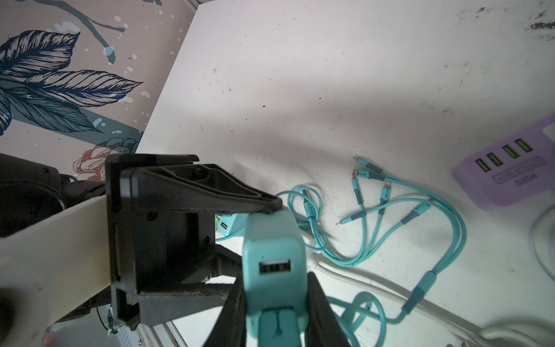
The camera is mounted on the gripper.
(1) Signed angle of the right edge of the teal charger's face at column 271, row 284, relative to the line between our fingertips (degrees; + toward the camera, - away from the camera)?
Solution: -5
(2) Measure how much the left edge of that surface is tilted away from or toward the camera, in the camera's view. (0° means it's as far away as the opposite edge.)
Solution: Toward by 5 degrees
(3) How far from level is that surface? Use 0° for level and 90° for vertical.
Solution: 39 degrees
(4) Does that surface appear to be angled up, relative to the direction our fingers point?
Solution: Yep
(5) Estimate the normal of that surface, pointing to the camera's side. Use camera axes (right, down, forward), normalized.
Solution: (0.10, 0.03, -0.99)
